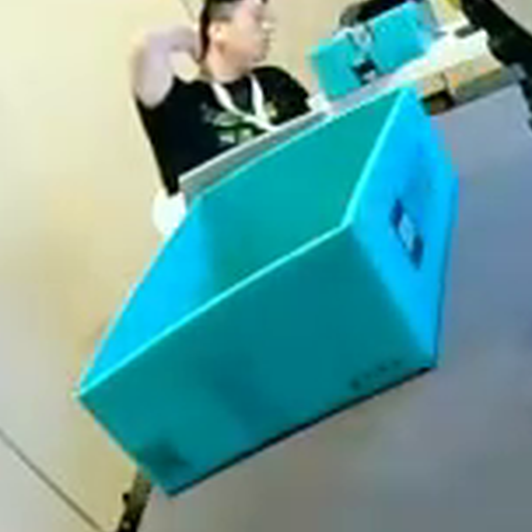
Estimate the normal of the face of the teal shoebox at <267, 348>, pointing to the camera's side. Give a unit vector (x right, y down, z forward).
(-0.20, 0.51, -0.83)
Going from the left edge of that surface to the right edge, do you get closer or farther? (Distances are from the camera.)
Closer
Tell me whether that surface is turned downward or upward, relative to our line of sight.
Down
